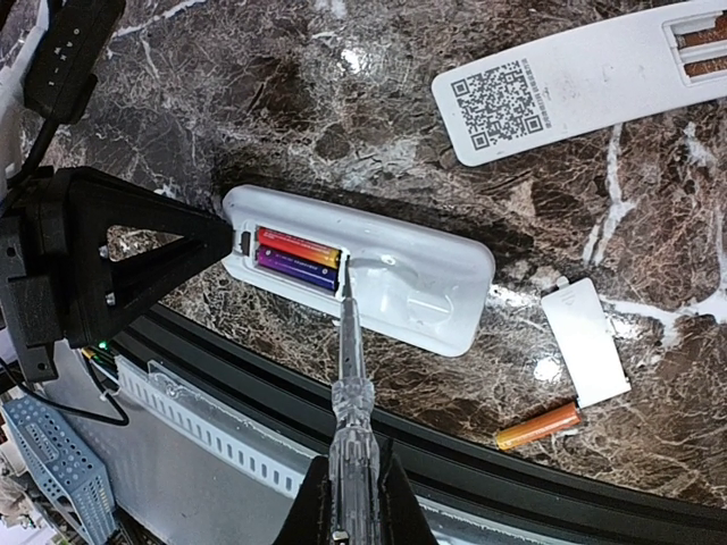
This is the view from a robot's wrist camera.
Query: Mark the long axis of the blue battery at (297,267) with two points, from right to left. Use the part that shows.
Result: (338,282) and (256,253)
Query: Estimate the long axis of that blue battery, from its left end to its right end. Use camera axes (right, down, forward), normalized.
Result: x=0.90, y=0.30, z=-0.31
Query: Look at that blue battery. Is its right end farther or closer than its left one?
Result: closer
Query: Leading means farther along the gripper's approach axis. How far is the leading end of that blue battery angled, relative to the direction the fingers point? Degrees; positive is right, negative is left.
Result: -64
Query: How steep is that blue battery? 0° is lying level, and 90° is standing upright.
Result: 2°
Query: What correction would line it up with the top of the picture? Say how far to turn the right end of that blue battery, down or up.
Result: turn it 19° up
